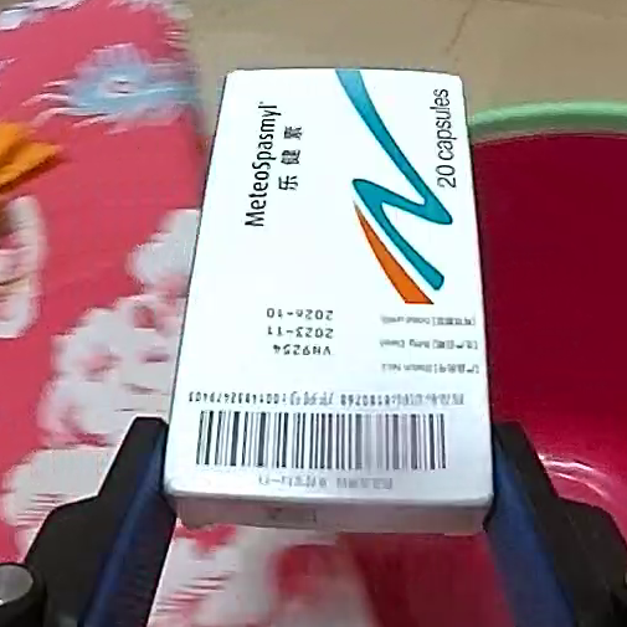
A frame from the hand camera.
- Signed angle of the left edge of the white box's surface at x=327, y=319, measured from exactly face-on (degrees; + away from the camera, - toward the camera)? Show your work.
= Normal (right, down, forward): (-0.05, -0.49, -0.87)
Result: 3
